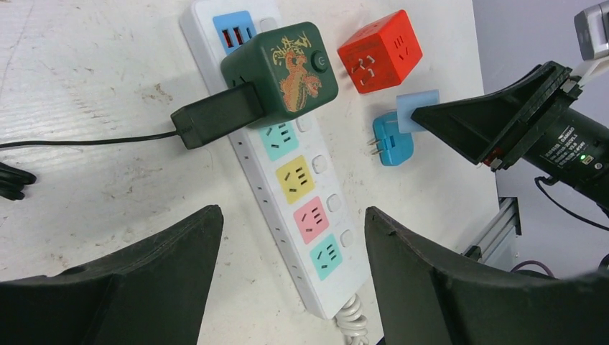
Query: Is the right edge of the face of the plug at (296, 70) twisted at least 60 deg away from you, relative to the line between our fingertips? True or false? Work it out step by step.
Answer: Normal (right, down, forward): [0.62, -0.01, -0.79]
Line between the fingertips: [1.00, 0.01, -0.01]
Result: False.
